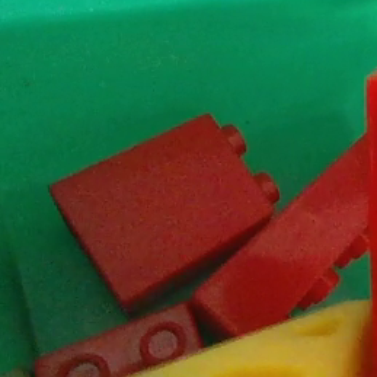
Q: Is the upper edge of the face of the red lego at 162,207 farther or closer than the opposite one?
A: Farther.
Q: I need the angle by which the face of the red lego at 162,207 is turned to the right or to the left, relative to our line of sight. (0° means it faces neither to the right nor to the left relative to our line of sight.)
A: Left by 3 deg.
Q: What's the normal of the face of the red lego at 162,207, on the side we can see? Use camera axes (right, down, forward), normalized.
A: (-0.01, -0.25, -0.97)
